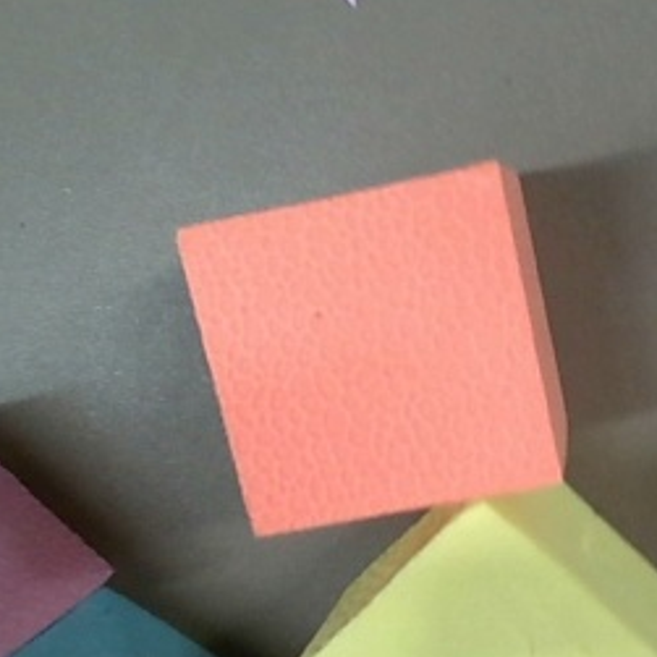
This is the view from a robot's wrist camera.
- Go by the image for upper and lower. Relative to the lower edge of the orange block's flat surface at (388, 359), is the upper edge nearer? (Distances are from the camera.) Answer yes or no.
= yes
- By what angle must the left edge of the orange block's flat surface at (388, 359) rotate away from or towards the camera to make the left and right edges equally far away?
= turn it 12 deg towards the camera
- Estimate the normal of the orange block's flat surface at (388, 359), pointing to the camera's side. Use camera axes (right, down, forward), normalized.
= x=-0.26, y=0.11, z=-0.96
